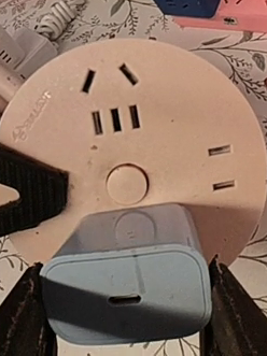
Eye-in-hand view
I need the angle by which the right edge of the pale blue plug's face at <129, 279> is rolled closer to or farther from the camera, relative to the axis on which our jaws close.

closer by 5 deg

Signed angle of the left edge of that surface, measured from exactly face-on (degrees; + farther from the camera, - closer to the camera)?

5

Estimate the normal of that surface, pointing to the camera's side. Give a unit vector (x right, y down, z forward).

x=-0.06, y=0.04, z=-1.00

